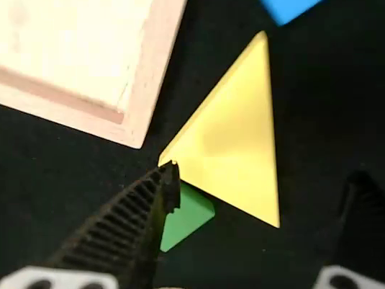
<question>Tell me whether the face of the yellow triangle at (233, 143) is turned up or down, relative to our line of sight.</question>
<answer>Down</answer>
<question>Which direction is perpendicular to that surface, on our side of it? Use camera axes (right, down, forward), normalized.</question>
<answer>x=-0.10, y=0.60, z=-0.79</answer>
